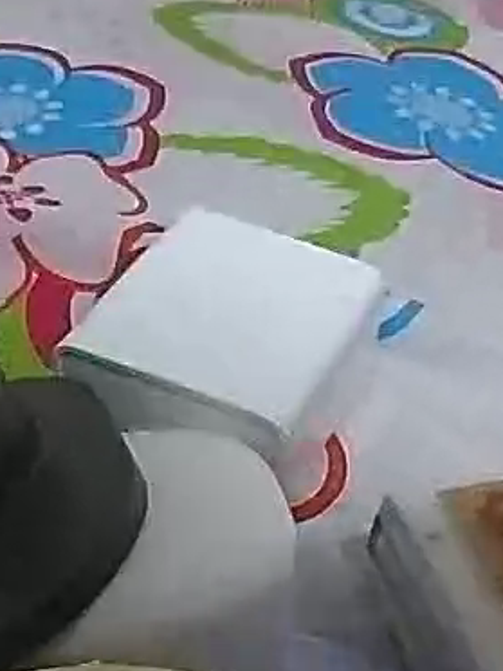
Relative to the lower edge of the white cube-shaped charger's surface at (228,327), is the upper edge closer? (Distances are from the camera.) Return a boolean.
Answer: False
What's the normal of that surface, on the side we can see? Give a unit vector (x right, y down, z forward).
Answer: (0.12, -0.76, -0.63)
